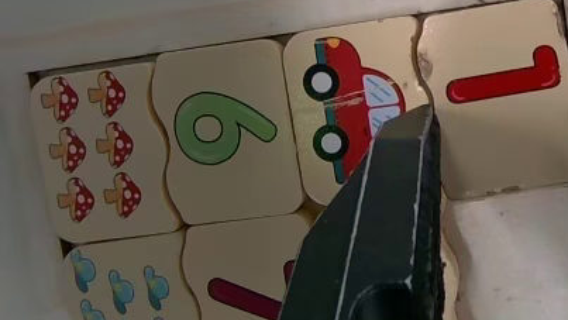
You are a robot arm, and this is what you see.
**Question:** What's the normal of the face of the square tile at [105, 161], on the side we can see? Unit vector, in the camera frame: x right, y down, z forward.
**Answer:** [-0.38, 0.19, -0.90]

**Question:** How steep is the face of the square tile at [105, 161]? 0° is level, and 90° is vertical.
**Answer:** 3 deg

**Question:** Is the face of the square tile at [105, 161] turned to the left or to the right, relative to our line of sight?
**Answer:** To the left

